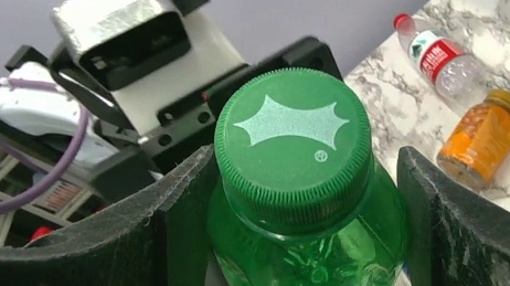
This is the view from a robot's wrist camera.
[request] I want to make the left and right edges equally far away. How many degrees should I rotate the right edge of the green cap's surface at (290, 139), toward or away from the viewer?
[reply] Turn it away from the viewer by 6 deg
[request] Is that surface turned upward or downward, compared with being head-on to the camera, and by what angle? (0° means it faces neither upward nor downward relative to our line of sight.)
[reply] Upward by 32 deg
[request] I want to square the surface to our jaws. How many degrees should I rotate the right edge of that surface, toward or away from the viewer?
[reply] Turn it toward the viewer by 1 deg
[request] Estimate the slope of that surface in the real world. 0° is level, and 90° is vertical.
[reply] 37 deg
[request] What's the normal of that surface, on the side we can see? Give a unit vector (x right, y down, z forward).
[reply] x=-0.15, y=-0.52, z=-0.84
